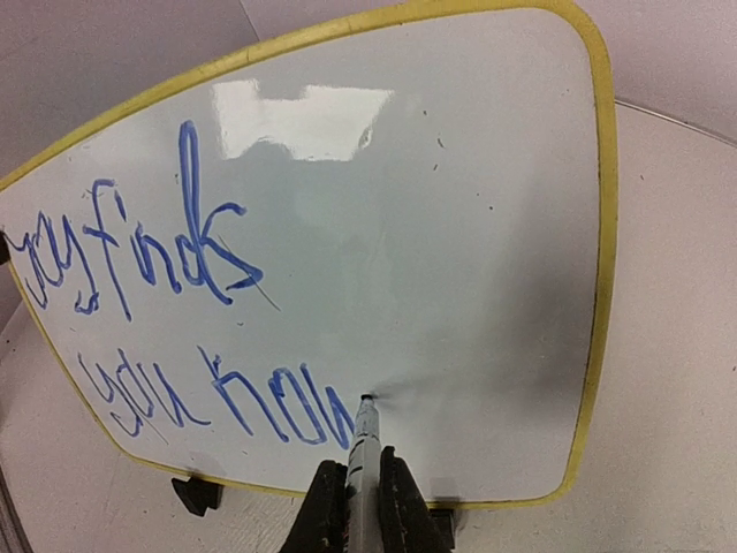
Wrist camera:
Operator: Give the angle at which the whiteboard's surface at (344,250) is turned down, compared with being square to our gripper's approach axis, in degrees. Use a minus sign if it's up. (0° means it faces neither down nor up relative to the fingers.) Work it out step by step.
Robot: Normal (right, down, forward): x=-0.21, y=0.46, z=-0.86
Fingers: x=-0.02, y=-0.44, z=0.90
Result: 2
